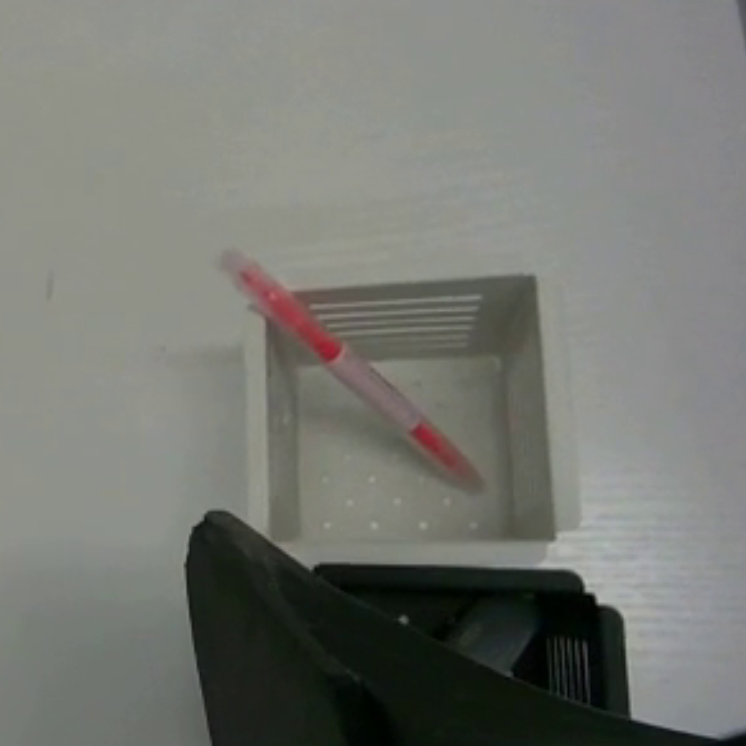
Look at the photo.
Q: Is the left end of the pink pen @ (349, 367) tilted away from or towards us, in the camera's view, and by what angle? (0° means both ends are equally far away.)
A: 50° towards
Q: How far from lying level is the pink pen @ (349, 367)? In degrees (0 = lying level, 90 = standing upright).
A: 57°
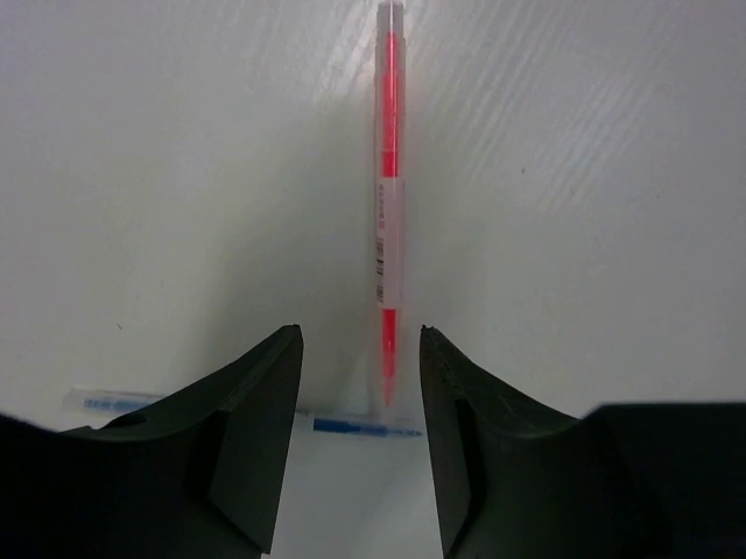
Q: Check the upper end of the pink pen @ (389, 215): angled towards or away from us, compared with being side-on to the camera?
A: towards
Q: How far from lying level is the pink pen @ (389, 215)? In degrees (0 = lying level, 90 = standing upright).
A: 1°
